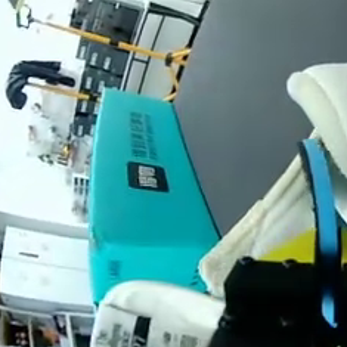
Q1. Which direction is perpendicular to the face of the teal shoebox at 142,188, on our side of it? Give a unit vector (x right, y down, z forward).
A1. x=0.24, y=-0.79, z=-0.56

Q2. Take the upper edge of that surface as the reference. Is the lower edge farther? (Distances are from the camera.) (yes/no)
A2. No.

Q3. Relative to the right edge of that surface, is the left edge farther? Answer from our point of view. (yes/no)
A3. No.

